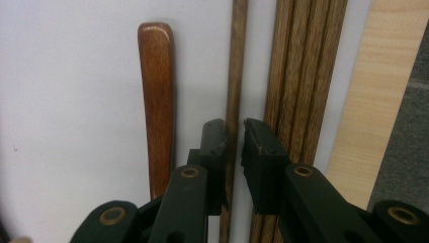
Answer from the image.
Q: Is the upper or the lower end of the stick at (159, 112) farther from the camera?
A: Lower
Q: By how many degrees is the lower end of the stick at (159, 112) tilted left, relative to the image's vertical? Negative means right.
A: -1
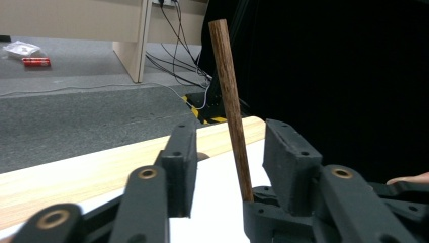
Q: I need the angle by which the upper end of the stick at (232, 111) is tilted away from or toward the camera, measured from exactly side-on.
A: 24° toward
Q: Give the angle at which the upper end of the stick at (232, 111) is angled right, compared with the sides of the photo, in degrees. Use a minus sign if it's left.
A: -9
